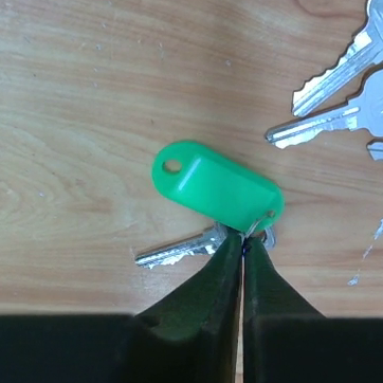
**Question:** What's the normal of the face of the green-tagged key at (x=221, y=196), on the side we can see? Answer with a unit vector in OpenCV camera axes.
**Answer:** [0.01, 0.51, -0.86]

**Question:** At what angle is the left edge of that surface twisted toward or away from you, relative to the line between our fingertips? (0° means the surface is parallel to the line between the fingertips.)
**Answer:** toward me by 9 degrees

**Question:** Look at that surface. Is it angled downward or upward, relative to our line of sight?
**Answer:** downward

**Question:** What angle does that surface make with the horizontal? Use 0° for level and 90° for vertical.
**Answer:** 5 degrees

